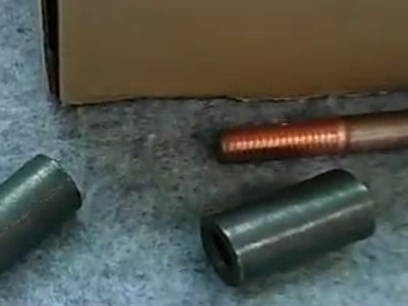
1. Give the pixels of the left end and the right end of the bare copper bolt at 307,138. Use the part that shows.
217,147 and 407,129
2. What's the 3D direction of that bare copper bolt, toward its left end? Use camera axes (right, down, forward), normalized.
x=-0.99, y=0.08, z=-0.15
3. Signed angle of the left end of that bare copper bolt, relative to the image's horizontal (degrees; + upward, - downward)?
-5
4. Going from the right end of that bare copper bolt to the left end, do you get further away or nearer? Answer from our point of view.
nearer
